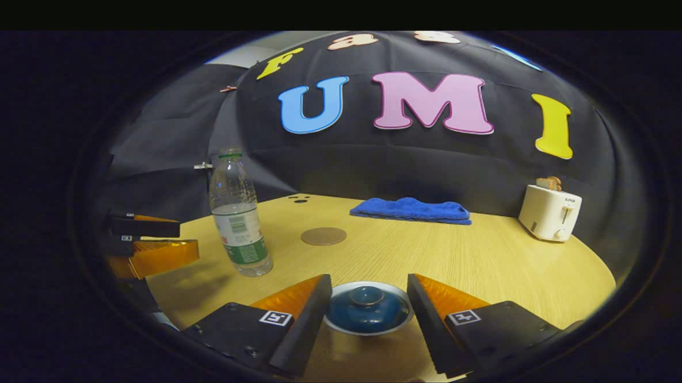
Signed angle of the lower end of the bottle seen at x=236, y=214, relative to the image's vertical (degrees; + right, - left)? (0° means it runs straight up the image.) 13
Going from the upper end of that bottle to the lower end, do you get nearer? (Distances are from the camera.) no
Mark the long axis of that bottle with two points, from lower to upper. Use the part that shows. x=257, y=277 and x=228, y=149
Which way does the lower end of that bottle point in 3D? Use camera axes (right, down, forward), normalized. [0.04, 0.98, 0.18]
